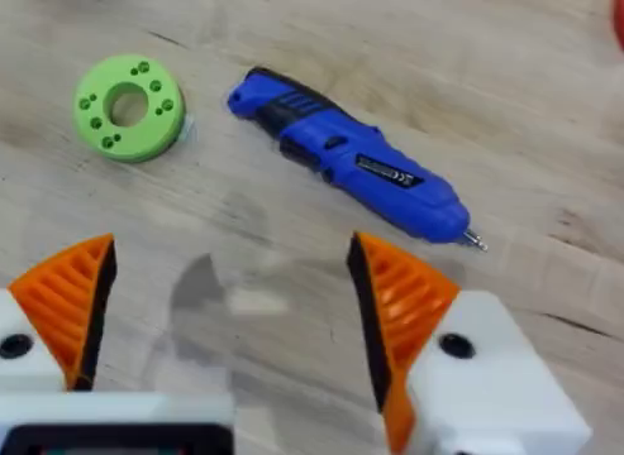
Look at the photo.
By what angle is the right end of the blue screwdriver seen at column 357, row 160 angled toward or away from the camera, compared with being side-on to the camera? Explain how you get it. Ends: right column 486, row 249; left column 240, row 79
Axis, left to right (right, down, forward): x=0.80, y=0.60, z=0.01
Result: 0°
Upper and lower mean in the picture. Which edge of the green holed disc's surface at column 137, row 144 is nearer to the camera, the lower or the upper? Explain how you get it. Normal (right, down, forward): x=0.12, y=-0.10, z=-0.99
Result: lower
